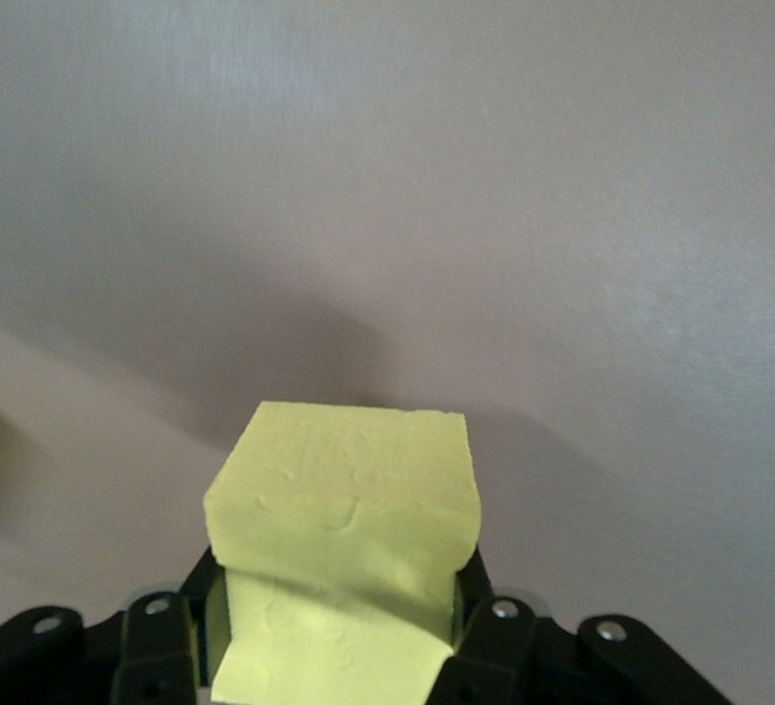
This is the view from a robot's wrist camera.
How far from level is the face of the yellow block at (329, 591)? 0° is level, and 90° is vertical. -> 4°.
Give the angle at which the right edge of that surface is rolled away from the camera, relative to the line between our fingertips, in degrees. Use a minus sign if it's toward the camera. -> -2
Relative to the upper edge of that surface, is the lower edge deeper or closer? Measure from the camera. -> Deeper.
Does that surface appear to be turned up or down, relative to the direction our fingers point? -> Down.
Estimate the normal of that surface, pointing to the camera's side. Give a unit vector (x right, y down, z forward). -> (-0.02, 0.26, -0.96)
